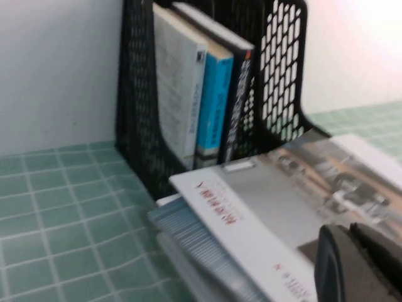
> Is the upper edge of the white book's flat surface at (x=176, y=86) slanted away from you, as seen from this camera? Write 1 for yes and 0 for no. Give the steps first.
Normal (right, down, forward): x=-0.88, y=0.14, z=-0.45
Result: 0
